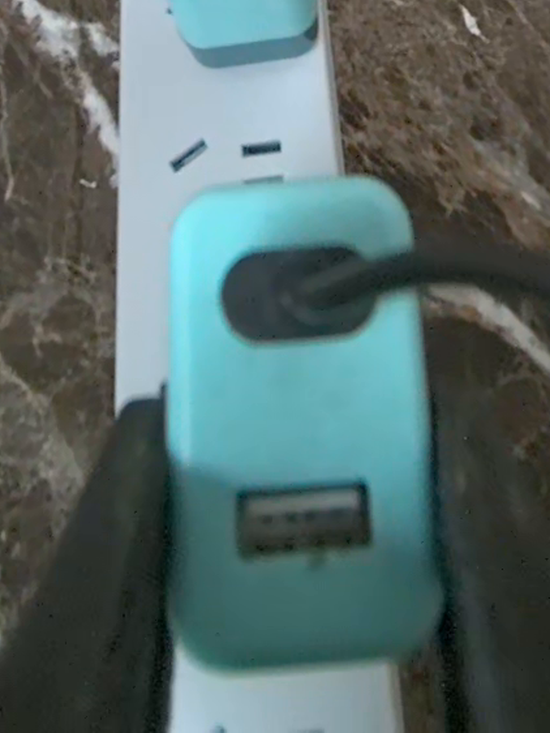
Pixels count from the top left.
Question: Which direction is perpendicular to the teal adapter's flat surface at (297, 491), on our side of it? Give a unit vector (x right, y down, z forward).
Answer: (-0.04, 0.12, -0.99)

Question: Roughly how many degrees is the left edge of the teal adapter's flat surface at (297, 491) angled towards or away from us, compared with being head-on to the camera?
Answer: away from us by 1°

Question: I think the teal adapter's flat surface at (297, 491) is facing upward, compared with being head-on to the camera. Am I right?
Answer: nope

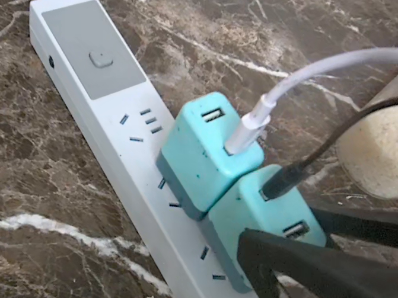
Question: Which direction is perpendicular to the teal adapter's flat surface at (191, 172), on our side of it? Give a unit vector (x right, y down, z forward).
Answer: (-0.74, 0.30, -0.60)

